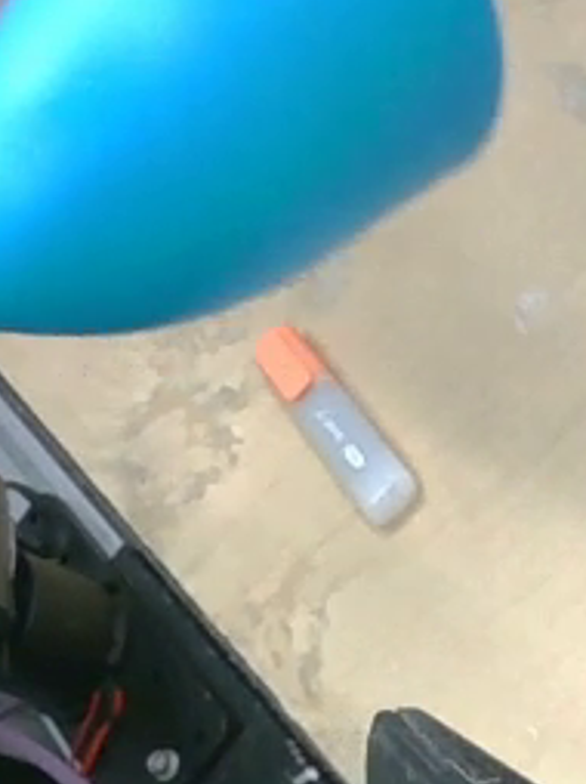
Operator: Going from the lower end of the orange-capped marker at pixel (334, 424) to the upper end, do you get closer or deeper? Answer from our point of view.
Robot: Deeper
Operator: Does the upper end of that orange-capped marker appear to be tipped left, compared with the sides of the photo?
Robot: Yes
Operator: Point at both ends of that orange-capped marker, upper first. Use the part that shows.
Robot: (266, 334) and (401, 514)
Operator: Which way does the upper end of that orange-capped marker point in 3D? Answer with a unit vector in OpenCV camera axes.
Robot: x=-0.43, y=-0.58, z=0.69
